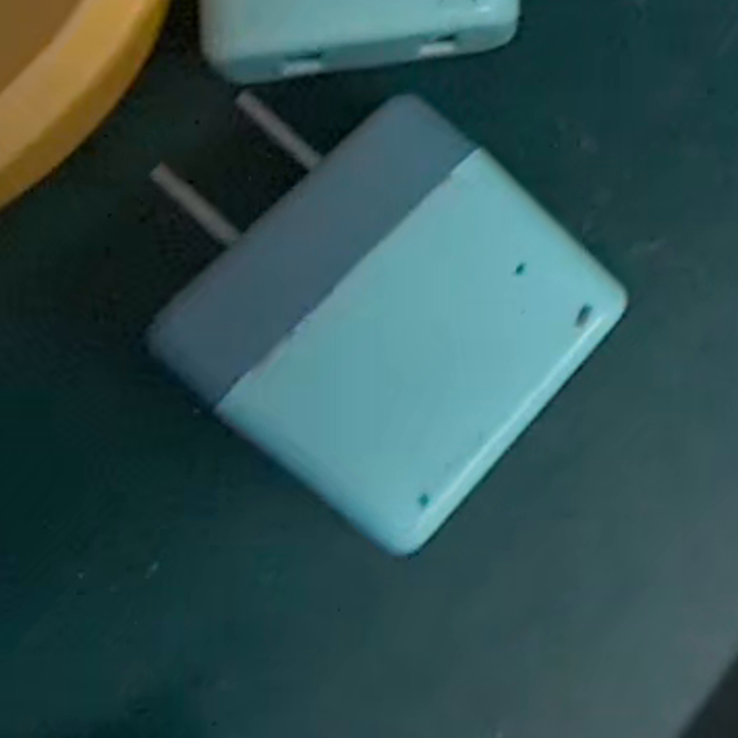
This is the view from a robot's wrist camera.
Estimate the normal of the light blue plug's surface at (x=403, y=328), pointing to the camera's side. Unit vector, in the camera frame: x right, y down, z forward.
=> [-0.03, 0.03, -1.00]
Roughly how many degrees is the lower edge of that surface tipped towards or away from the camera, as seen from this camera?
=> 1 degree away
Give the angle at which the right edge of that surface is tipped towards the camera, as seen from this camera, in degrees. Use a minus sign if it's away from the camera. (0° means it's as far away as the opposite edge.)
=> 1
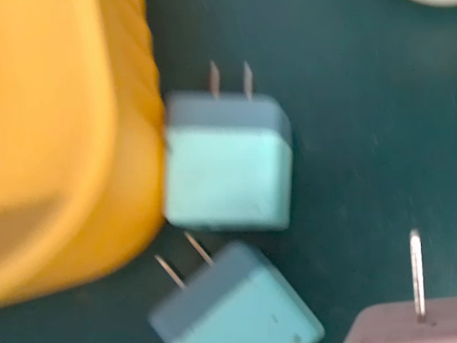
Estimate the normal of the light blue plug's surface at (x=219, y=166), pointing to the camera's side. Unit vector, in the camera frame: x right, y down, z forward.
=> [-0.34, -0.24, -0.91]
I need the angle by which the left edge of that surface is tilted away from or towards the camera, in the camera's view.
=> 21 degrees away
